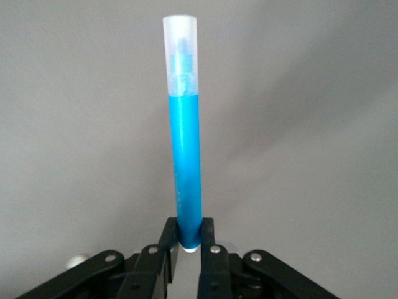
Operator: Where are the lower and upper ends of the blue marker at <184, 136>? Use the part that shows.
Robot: <192, 252> and <177, 15>
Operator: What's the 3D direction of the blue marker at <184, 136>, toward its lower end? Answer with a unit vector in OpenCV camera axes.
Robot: [0.04, 0.93, 0.36]
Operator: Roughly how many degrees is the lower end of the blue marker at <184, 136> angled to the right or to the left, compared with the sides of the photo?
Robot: 4° to the right
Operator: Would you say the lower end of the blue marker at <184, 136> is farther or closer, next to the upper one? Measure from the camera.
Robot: farther
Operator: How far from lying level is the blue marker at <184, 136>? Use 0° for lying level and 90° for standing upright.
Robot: 0°
